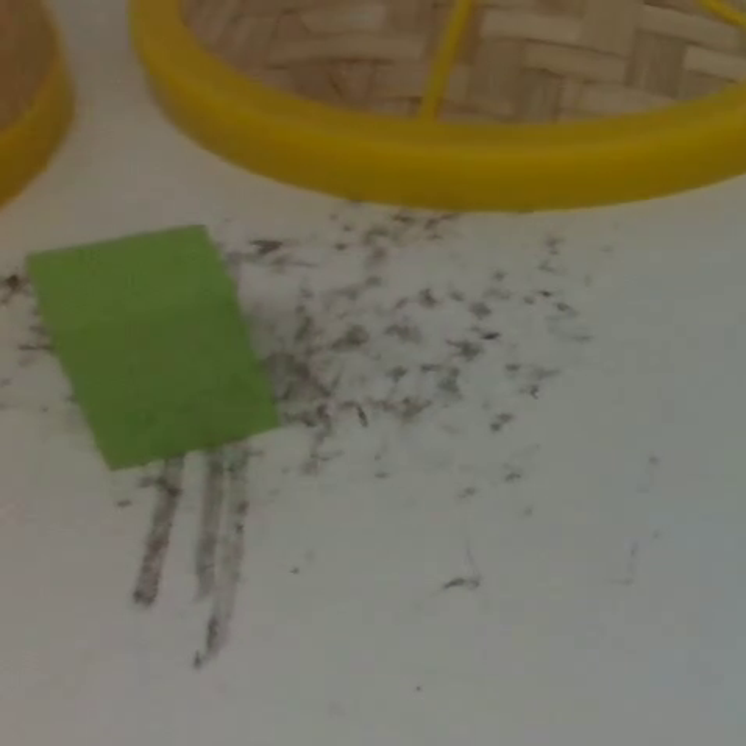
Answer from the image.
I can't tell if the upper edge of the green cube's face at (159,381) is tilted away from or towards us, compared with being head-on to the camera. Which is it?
towards
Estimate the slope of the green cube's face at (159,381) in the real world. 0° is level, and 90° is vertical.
87°
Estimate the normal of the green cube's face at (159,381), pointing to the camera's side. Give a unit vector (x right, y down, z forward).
x=0.21, y=0.48, z=-0.85
